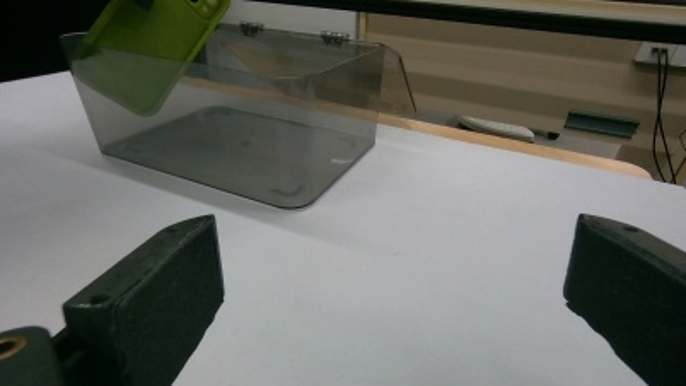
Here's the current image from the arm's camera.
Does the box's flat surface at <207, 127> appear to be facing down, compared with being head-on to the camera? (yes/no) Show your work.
Normal (right, down, forward): [-0.42, 0.46, -0.78]
Result: Yes.
